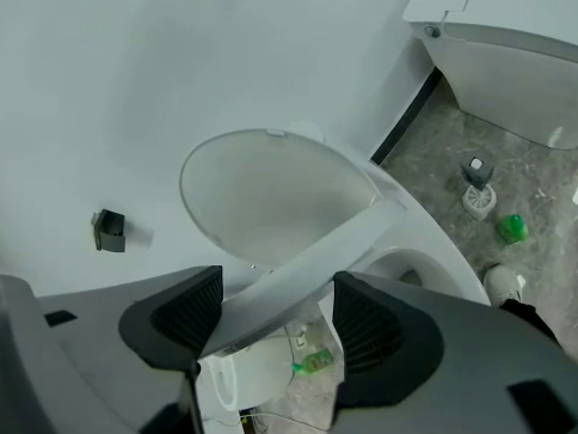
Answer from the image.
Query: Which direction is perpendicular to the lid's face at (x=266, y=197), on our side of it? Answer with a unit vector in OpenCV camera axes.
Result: (0.13, 0.63, -0.76)
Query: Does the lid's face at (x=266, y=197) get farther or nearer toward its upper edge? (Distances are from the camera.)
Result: nearer
